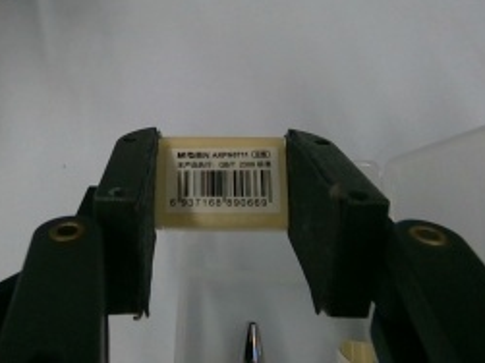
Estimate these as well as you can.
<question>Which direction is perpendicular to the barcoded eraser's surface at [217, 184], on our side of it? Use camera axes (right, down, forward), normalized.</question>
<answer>(0.13, -0.17, -0.98)</answer>
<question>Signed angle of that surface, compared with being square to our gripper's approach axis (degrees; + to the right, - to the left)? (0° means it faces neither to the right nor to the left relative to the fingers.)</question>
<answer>-1</answer>
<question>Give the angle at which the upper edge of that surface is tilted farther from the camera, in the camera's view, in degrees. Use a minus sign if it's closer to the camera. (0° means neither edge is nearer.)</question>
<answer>9</answer>
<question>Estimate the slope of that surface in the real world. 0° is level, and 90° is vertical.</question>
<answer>8 degrees</answer>
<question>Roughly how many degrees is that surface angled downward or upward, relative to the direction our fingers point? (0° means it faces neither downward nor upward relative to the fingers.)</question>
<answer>upward by 34 degrees</answer>
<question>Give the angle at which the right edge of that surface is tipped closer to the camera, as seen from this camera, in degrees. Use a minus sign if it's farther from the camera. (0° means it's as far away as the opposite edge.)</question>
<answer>-4</answer>
